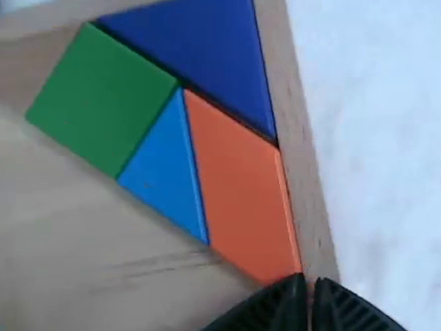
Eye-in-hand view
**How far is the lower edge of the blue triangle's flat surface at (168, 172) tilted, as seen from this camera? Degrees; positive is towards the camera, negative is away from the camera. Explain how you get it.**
Normal (right, down, forward): (-0.34, -0.07, -0.94)
Result: 4

